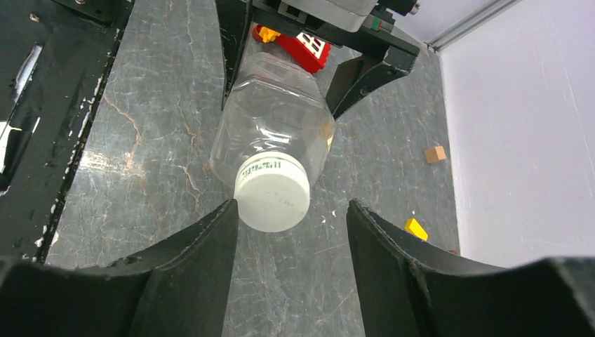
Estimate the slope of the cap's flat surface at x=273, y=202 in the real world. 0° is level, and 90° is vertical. 50°.
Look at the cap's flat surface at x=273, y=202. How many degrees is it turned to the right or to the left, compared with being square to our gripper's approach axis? 5° right.
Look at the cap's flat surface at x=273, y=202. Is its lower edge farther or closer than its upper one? Farther.
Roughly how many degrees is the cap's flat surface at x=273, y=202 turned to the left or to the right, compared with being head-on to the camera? 2° right.
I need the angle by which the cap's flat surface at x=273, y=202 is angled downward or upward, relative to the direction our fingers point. 23° up.
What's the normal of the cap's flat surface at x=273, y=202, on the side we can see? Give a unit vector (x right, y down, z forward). [0.09, 0.46, -0.89]
